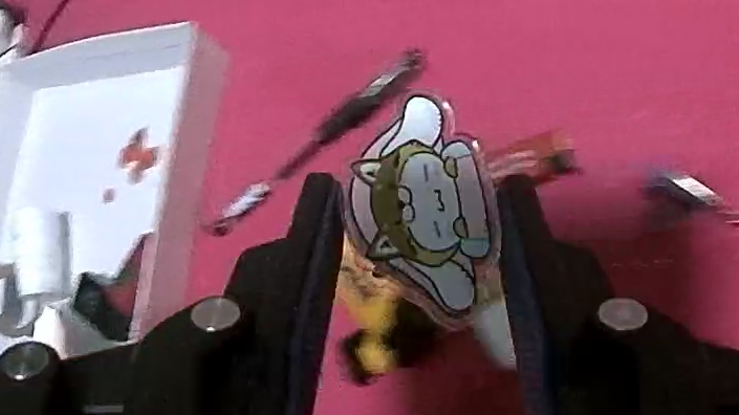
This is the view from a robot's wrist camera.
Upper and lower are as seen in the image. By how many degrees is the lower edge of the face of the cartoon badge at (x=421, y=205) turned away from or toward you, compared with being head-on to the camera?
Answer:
16° toward
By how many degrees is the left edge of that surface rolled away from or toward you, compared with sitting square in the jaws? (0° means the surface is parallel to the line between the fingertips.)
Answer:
3° toward
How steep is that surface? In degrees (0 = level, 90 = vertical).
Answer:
32°
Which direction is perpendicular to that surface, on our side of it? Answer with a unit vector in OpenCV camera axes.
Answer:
[-0.01, -0.27, -0.96]
